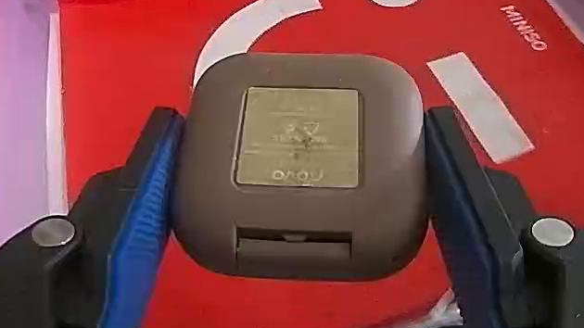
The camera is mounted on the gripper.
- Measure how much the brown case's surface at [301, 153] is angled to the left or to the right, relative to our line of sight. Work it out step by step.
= Normal (right, down, forward): (-0.05, -0.43, -0.90)
Result: 2° to the left.
